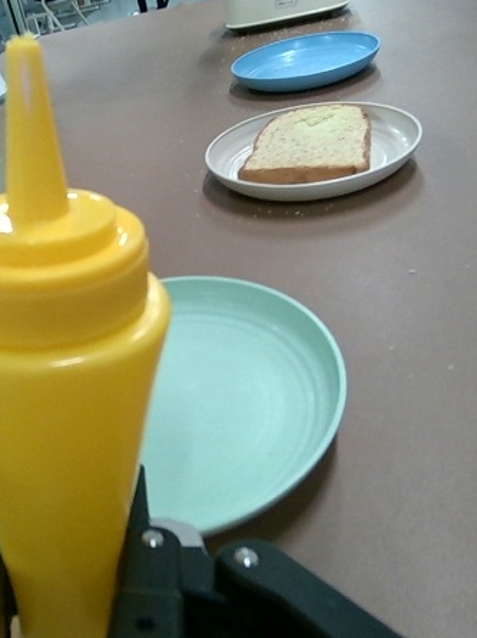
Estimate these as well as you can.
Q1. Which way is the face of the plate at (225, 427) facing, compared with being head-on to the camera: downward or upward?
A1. upward

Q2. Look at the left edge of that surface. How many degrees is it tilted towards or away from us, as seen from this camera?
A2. 9° away from us

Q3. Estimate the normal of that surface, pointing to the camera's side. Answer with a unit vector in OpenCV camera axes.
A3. x=-0.11, y=-0.79, z=-0.60

